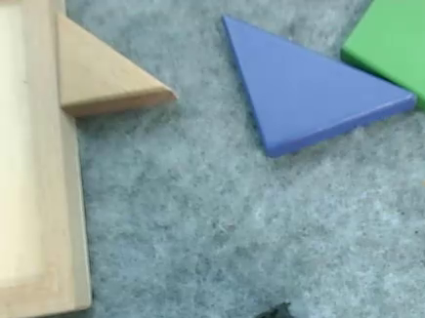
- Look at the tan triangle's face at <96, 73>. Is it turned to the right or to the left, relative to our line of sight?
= to the left
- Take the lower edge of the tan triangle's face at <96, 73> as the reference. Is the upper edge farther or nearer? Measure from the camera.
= farther
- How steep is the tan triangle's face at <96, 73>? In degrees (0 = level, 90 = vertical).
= 2°
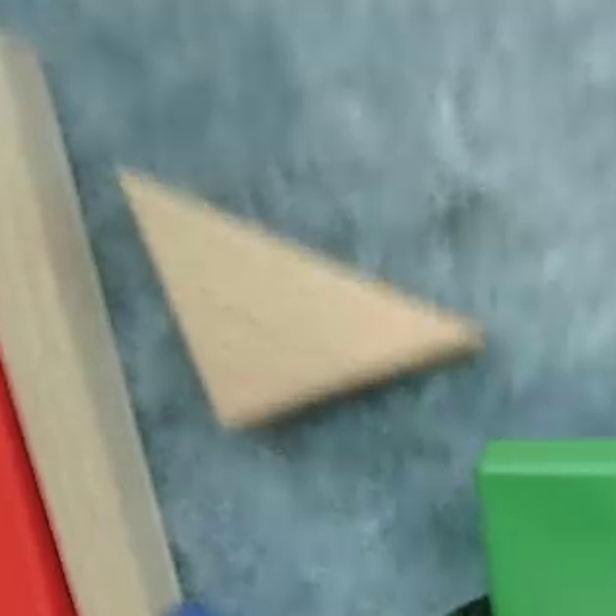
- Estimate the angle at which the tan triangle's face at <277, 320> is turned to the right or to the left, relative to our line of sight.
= to the left by 20°
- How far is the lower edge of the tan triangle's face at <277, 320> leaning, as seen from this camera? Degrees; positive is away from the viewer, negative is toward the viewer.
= -3
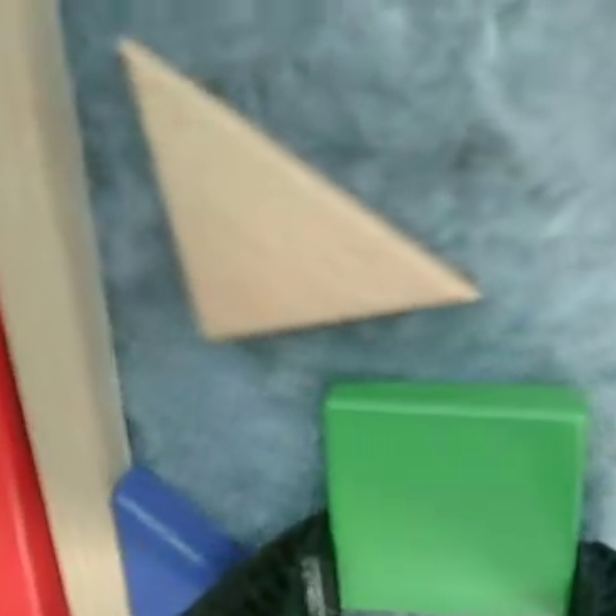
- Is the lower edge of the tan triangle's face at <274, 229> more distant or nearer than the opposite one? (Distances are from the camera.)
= more distant
